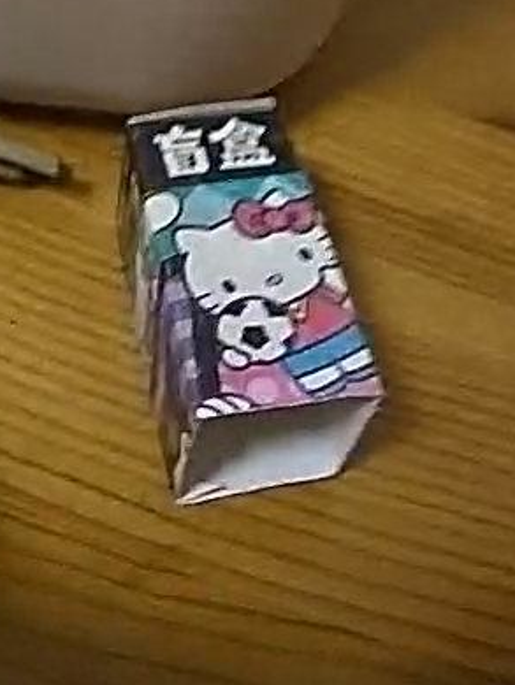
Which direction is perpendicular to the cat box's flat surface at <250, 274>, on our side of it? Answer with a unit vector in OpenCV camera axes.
x=0.10, y=-0.54, z=-0.84

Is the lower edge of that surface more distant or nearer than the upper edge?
nearer

